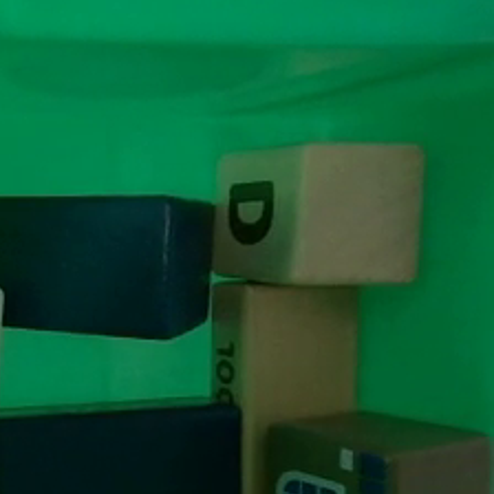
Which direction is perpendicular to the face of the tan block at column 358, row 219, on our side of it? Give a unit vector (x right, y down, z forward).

x=0.53, y=0.07, z=-0.85

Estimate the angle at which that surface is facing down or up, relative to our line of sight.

down by 3°

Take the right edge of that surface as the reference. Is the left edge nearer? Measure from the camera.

yep

